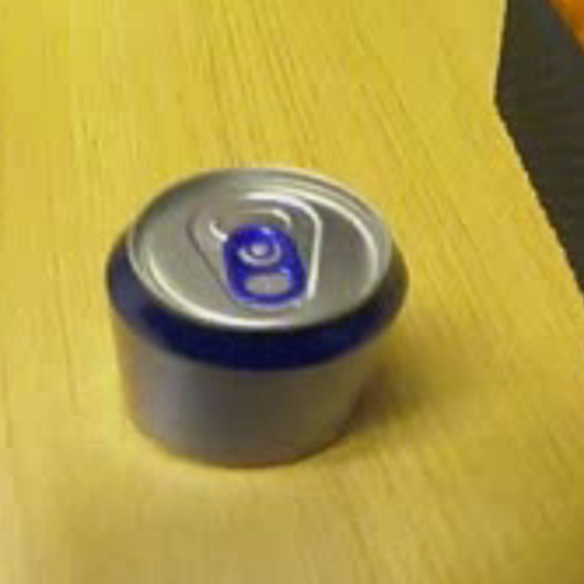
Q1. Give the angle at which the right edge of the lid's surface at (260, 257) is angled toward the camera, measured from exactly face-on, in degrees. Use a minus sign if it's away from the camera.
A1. -5

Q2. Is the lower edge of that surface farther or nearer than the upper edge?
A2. Nearer.

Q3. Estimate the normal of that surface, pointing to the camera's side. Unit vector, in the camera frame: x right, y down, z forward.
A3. x=0.10, y=-0.28, z=-0.95

